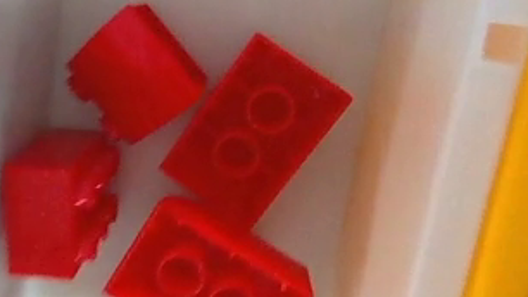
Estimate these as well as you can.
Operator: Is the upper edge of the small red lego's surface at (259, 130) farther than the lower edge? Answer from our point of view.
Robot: no
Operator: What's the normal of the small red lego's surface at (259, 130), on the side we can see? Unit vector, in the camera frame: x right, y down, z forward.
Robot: [0.05, 0.20, -0.98]
